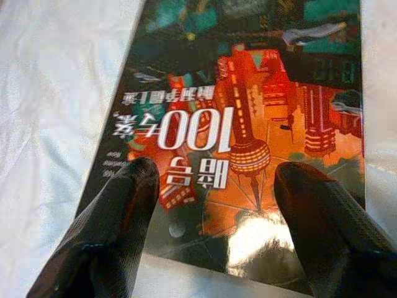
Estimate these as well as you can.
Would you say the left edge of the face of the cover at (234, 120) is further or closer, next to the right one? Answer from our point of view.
Further

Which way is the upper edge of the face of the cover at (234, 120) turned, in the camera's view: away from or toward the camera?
Away

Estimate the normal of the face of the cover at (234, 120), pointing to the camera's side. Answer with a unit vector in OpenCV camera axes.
[-0.40, -0.35, -0.85]

